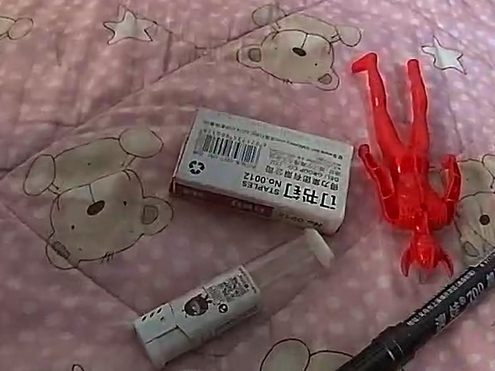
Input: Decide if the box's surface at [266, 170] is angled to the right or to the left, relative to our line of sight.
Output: Right.
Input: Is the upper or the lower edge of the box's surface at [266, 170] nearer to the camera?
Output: Lower.
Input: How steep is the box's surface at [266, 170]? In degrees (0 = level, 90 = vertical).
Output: 2°.
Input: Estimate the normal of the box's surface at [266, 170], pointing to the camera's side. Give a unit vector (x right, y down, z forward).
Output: [0.12, -0.46, -0.88]
